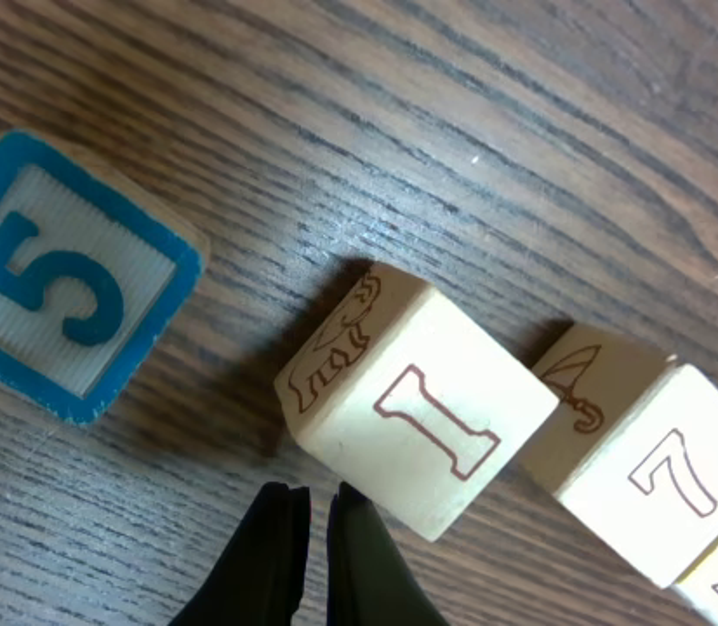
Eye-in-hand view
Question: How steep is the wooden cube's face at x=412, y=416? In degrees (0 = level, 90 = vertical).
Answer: 2 deg

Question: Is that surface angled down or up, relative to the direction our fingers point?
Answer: up

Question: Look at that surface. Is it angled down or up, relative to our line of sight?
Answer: down

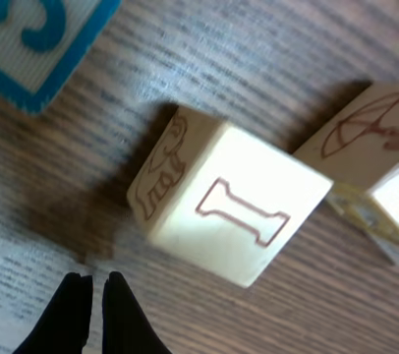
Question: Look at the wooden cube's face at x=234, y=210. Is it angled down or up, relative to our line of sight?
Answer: down

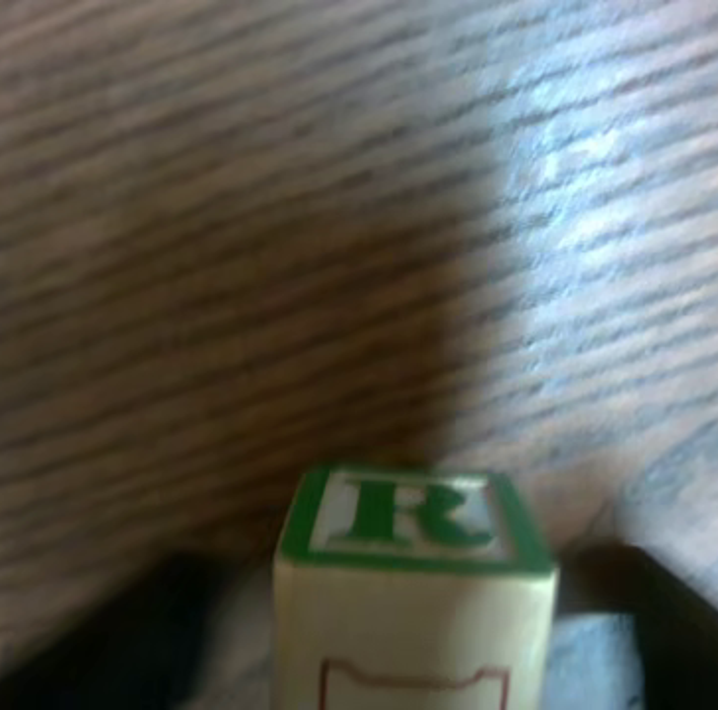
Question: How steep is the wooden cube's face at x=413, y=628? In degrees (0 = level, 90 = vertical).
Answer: 3 deg

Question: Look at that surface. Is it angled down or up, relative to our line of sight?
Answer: down

